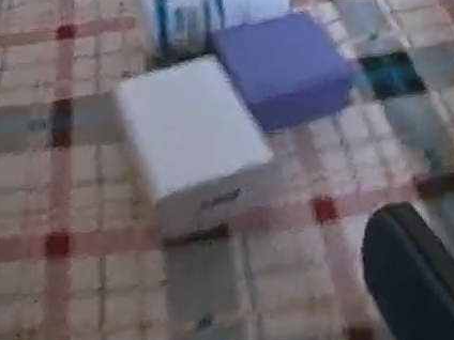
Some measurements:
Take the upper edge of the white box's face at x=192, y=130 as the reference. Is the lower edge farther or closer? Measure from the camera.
Closer
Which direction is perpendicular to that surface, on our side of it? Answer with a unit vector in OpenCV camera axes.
(-0.07, -0.61, -0.79)
